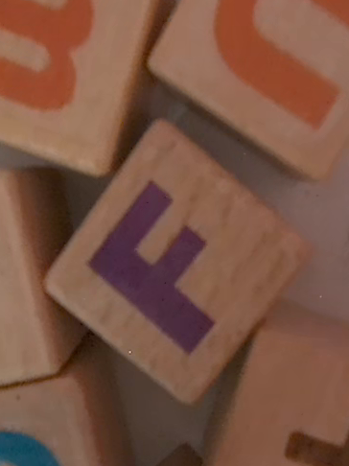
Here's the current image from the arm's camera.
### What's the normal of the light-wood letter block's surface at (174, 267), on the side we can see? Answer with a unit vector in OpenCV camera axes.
(-0.08, 0.06, -0.99)

